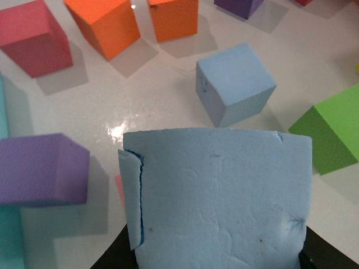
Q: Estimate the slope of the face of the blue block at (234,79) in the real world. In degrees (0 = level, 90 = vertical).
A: 1°.
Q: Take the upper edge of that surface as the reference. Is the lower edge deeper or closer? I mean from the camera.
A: Closer.
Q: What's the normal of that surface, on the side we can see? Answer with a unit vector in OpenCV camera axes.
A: [-0.04, -0.36, -0.93]
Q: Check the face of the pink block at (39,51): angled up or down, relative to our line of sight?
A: Down.
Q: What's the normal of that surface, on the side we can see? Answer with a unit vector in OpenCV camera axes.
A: [0.37, 0.88, -0.31]
